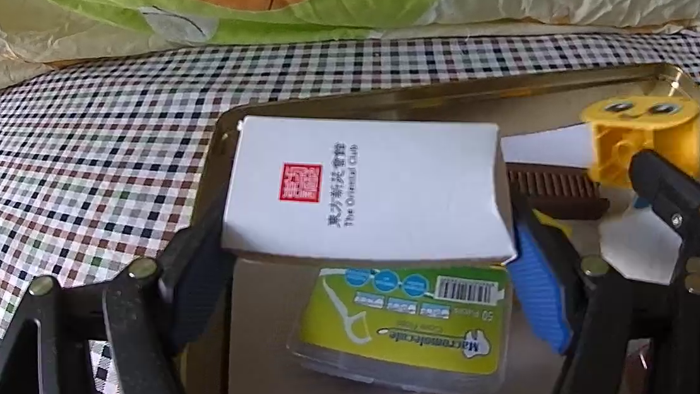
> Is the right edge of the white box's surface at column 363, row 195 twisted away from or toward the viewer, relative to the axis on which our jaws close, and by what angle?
2° toward the viewer
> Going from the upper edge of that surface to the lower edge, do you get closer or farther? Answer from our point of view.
closer
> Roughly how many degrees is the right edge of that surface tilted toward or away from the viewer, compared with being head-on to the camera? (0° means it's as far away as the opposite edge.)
2° toward the viewer
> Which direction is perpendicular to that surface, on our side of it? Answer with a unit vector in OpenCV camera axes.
[-0.06, -0.37, -0.92]
